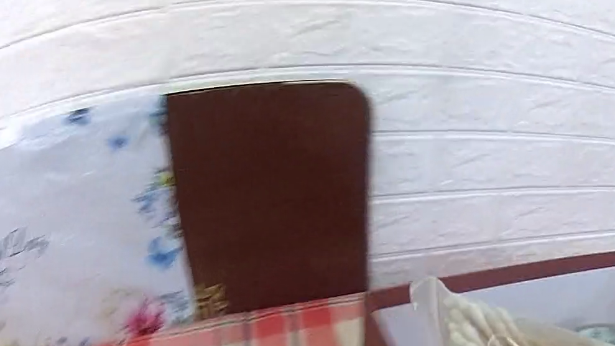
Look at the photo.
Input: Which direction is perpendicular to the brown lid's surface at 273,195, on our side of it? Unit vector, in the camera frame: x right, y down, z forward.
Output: x=0.14, y=0.23, z=-0.96
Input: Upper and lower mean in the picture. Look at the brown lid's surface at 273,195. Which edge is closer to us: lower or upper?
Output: The upper edge
